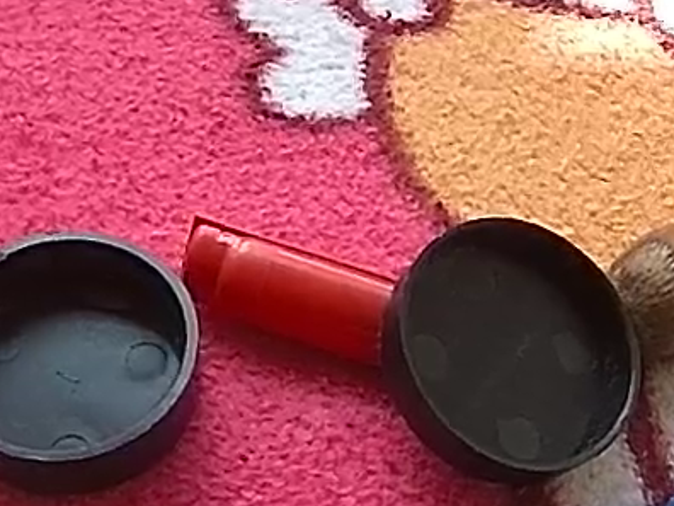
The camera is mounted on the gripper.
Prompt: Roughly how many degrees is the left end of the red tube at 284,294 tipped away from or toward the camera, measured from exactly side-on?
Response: Away by 8 degrees

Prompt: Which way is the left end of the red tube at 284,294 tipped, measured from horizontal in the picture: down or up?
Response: Up

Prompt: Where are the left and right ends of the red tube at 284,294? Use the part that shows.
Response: 178,255 and 391,334

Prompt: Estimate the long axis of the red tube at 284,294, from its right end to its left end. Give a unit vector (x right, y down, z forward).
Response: [-0.93, -0.34, 0.11]

